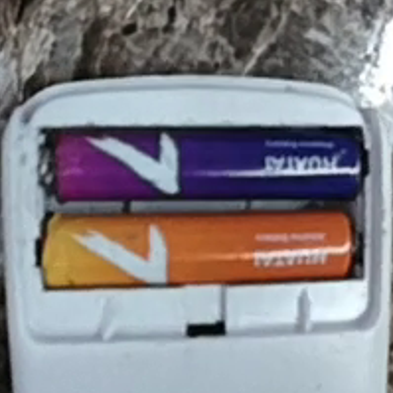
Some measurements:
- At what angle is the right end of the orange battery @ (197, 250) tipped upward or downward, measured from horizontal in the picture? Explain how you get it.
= Ends: right (353, 243); left (42, 256)
Result: 2 degrees upward
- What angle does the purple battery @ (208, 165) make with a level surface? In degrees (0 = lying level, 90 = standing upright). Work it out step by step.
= Ends: right (362, 162); left (54, 169)
Axis, left to right (right, down, forward): [0.99, -0.03, 0.15]
Up: [0.16, 0.12, -0.98]
Result: 0 degrees
